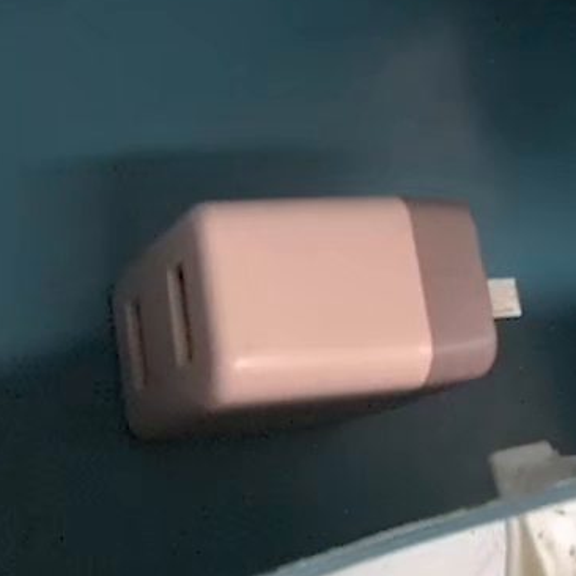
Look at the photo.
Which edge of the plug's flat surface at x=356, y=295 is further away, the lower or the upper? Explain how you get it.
Normal (right, down, forward): (0.34, -0.14, -0.93)
Result: Upper
